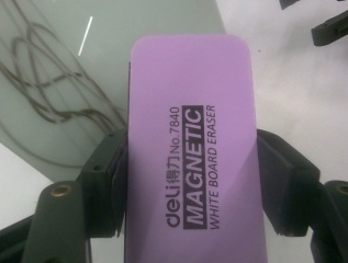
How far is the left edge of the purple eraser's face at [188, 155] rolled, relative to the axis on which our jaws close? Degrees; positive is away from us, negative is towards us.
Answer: 0
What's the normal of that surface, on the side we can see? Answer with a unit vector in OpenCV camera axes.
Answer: x=0.03, y=-0.16, z=-0.99
